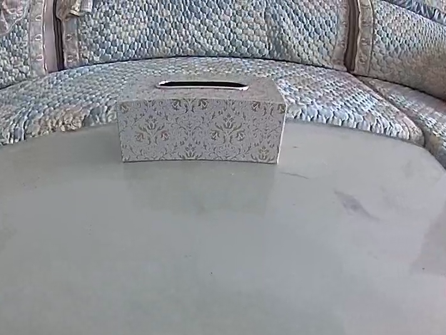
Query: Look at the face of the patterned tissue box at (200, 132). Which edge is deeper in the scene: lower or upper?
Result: The lower edge.
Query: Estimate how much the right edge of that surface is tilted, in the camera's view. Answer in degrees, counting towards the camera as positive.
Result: 0
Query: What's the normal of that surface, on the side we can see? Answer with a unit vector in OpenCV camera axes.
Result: [0.04, 0.47, -0.88]
